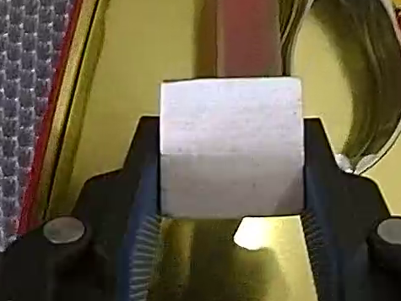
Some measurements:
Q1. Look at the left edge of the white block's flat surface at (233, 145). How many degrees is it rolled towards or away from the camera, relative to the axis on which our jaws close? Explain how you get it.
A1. Normal (right, down, forward): (-0.07, 0.01, -1.00)
Line between the fingertips: (1.00, 0.01, -0.04)
Result: 2 degrees away.

